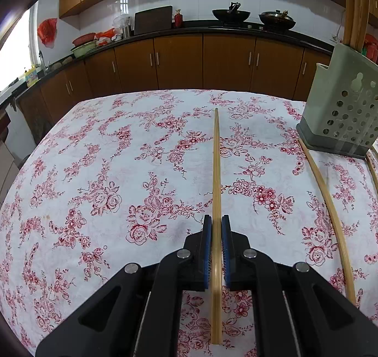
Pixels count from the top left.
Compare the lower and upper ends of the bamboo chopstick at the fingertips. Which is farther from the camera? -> the upper end
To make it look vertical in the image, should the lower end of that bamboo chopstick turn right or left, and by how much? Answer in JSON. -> {"turn": "none", "degrees": 0}
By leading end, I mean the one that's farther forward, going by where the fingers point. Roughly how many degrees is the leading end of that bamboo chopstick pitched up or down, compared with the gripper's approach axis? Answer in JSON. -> {"direction": "up", "degrees": 36}
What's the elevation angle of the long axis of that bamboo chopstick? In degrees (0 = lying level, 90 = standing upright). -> 0 degrees
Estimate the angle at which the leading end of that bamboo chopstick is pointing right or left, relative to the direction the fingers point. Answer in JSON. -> {"direction": "none", "degrees": 0}
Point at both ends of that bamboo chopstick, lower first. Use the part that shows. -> (x=216, y=344) and (x=216, y=108)
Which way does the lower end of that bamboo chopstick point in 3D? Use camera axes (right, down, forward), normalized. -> x=-0.10, y=0.78, z=-0.61
